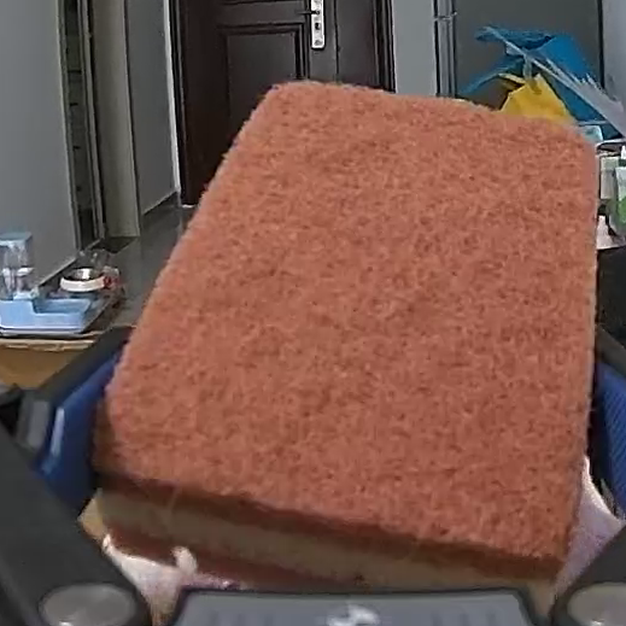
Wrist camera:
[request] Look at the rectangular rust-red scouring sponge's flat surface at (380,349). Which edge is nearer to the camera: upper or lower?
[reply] The lower edge
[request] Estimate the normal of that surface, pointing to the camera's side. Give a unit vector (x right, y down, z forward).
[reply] (-0.02, -0.66, -0.75)
